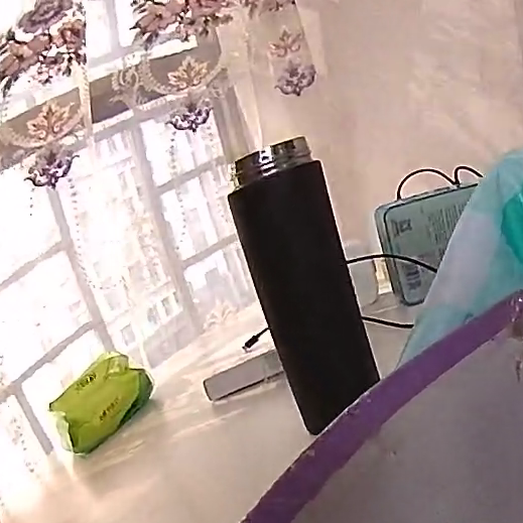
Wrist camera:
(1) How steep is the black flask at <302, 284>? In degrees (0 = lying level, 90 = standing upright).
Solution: 86°
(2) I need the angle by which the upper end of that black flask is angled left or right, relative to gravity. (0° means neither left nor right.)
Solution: Right by 2°
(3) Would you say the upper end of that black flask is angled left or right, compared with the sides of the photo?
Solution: Left
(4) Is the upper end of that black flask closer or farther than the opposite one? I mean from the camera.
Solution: Closer
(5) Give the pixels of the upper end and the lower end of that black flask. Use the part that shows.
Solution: <267, 147> and <346, 422>
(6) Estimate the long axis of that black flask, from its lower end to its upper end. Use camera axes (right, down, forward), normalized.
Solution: (-0.34, -0.94, -0.08)
